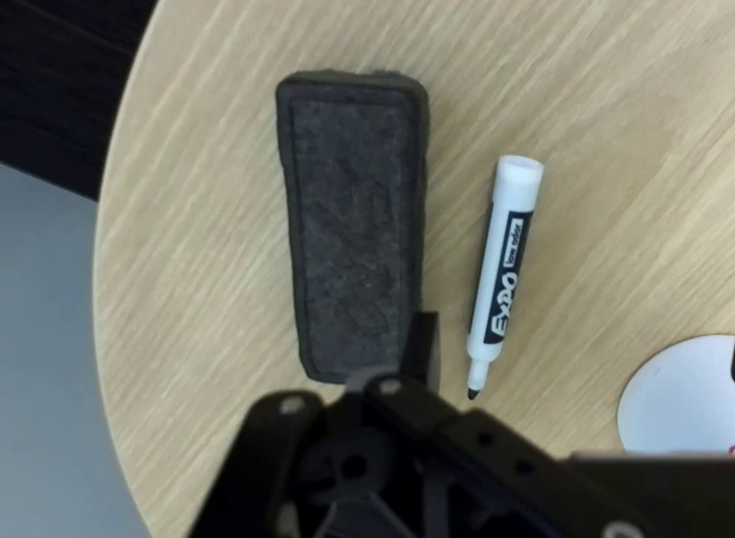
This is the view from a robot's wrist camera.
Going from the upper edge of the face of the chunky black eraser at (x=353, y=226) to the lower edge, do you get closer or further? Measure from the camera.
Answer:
further
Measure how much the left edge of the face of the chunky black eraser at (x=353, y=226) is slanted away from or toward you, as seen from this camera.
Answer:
10° away
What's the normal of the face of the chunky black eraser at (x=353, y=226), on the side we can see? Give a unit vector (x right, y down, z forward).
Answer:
(-0.14, 0.43, -0.89)
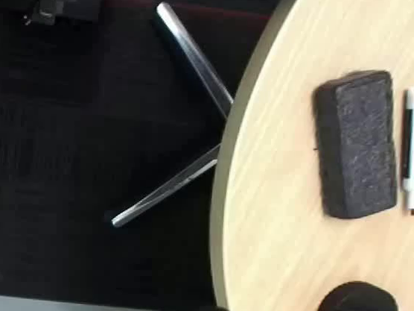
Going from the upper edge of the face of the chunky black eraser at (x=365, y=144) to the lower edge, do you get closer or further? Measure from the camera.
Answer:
further
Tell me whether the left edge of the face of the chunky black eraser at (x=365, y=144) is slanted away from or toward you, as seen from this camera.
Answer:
toward
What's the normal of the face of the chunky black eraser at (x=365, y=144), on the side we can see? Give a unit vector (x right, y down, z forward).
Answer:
(0.44, 0.14, -0.89)
